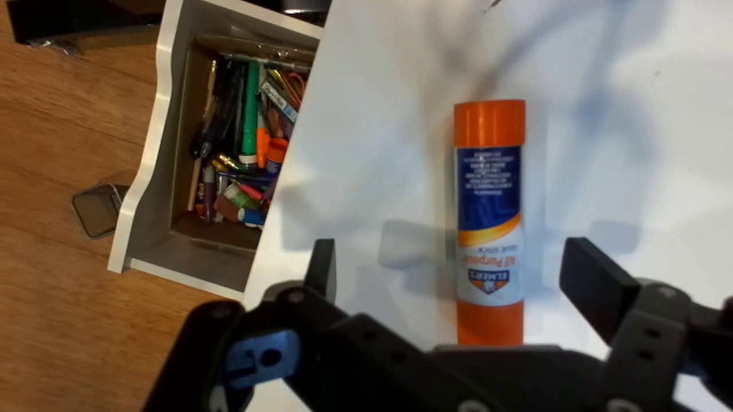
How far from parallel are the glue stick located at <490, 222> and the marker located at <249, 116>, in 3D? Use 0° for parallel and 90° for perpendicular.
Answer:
9 deg.
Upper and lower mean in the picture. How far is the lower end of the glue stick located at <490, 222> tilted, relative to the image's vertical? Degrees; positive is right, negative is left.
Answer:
1
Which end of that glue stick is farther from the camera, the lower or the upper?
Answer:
The lower end.
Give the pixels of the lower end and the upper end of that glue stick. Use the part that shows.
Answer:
<492, 347> and <488, 100>
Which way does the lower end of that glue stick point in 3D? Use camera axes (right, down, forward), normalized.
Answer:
x=0.06, y=0.99, z=0.15
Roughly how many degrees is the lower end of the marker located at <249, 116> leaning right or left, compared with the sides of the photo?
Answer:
Left by 2 deg.
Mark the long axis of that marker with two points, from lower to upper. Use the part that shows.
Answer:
<248, 166> and <251, 62>
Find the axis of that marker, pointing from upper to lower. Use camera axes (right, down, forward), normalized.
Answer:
x=-0.09, y=0.97, z=0.21
